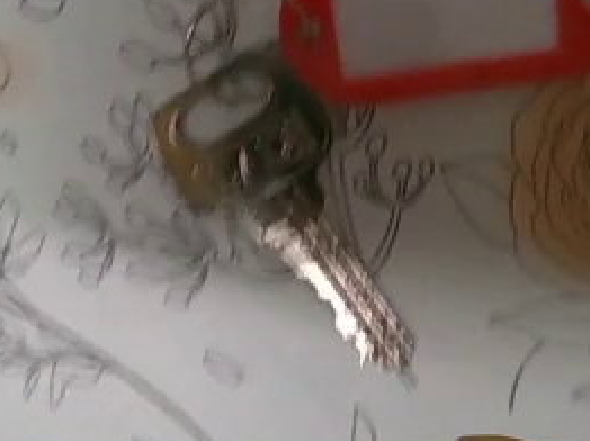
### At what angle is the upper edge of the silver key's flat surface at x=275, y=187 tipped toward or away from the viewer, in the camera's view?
toward the viewer by 16°

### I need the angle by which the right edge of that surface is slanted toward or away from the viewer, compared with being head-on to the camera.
toward the viewer by 3°

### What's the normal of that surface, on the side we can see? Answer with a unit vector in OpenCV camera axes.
[-0.03, 0.30, -0.95]

